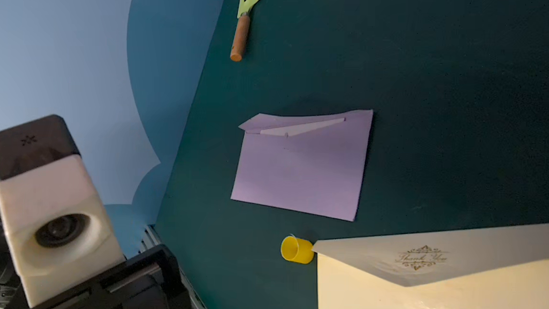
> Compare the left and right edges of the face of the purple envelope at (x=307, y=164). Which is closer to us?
right
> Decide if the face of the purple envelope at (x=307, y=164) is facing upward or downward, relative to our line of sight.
up
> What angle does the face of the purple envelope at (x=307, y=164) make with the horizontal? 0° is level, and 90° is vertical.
0°
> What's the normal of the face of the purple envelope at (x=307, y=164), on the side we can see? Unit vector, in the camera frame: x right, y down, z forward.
[-0.74, -0.26, -0.63]
